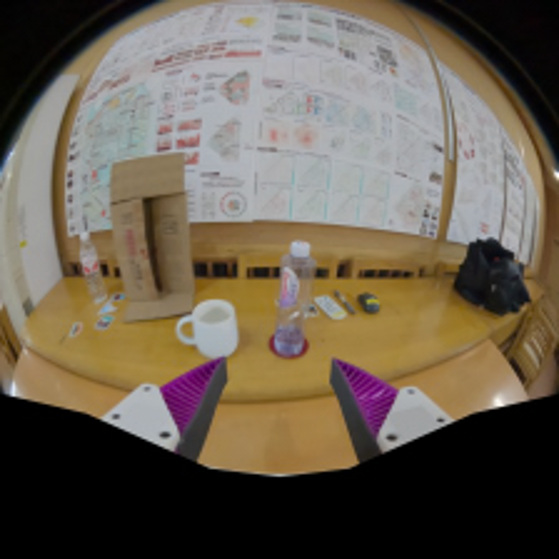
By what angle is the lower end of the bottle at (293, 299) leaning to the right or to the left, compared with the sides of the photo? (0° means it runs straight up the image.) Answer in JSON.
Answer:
{"direction": "left", "degrees": 7}
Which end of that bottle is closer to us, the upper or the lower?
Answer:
upper
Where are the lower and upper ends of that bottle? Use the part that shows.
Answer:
(286, 356) and (299, 242)
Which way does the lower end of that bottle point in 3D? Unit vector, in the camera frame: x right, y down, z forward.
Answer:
x=-0.06, y=0.88, z=0.47
